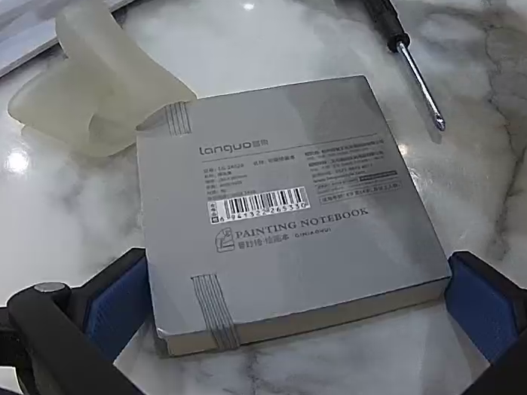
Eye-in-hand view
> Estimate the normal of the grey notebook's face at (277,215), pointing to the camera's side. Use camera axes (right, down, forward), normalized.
(-0.02, -0.61, -0.79)
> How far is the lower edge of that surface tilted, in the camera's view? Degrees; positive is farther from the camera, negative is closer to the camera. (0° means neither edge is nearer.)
-36
